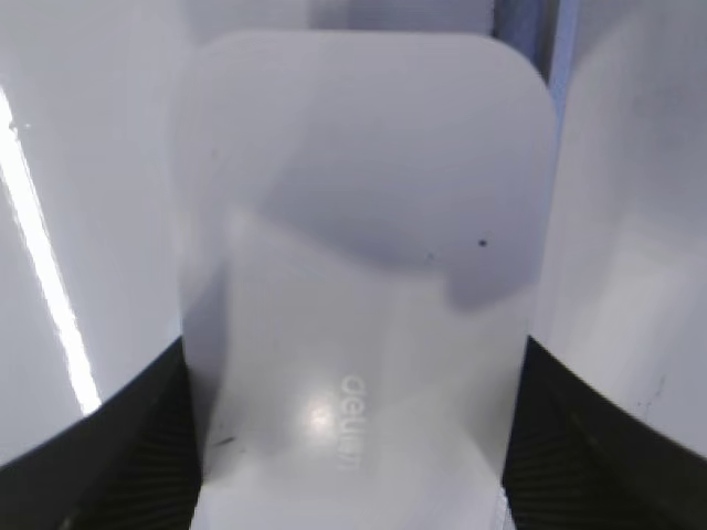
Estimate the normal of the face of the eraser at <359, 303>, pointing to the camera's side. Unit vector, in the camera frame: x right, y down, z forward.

x=0.02, y=0.36, z=-0.93

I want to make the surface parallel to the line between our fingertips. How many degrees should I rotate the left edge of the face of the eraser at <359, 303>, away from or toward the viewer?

0°

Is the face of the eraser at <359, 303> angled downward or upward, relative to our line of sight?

down

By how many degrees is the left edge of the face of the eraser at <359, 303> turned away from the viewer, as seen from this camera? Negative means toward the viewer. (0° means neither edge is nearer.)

-2

